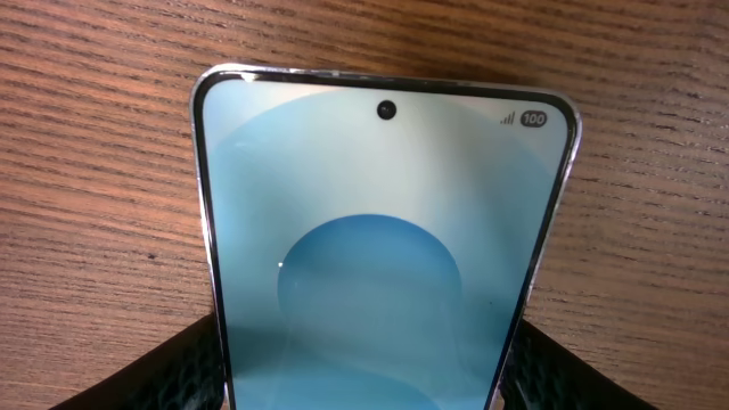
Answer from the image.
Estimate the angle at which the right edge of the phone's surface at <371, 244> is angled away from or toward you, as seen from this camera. 2° away from me
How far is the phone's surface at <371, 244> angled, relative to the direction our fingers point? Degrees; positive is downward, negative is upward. -4
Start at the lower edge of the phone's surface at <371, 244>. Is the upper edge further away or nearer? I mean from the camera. nearer
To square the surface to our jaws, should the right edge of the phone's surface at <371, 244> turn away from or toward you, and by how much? turn it 1° toward me
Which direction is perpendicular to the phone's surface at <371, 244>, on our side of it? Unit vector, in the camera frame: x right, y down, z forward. [0.02, 0.38, -0.93]
